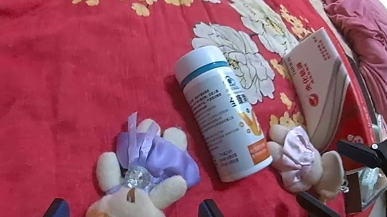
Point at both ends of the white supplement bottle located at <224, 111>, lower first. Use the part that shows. <249, 176> and <192, 50>
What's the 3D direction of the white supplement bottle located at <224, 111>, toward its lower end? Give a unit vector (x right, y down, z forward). [0.40, 0.90, -0.19]
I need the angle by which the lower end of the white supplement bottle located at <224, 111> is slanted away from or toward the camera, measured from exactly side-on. 8 deg toward
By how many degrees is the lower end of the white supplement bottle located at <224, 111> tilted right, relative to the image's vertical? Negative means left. 24
